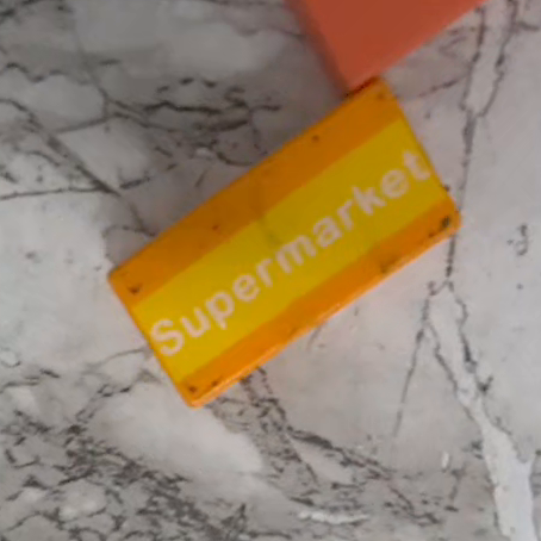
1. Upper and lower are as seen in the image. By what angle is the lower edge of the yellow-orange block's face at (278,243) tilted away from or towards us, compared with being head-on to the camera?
5 degrees away
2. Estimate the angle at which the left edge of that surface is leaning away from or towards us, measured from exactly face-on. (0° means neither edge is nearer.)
4 degrees towards
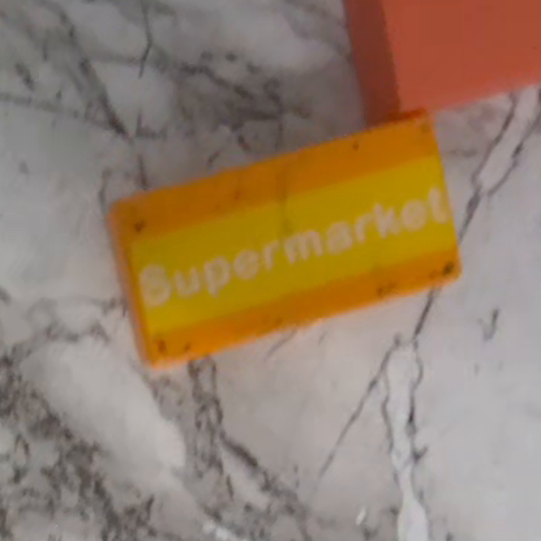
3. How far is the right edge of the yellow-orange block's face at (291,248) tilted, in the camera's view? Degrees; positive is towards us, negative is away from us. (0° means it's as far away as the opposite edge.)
-19
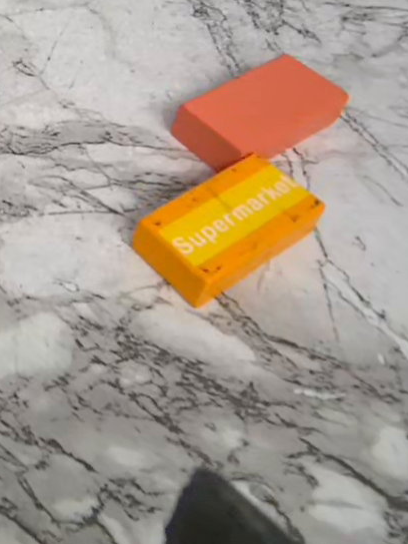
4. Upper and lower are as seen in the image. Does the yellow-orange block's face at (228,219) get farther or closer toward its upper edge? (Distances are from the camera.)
Farther
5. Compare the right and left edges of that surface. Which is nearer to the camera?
Left
